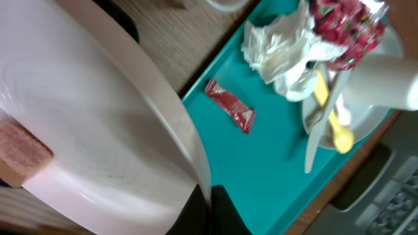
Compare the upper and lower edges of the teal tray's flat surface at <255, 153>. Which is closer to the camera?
the upper edge
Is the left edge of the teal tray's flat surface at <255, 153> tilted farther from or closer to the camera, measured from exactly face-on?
closer
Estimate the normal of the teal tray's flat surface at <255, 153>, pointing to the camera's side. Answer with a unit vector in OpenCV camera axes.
x=0.30, y=0.34, z=-0.89
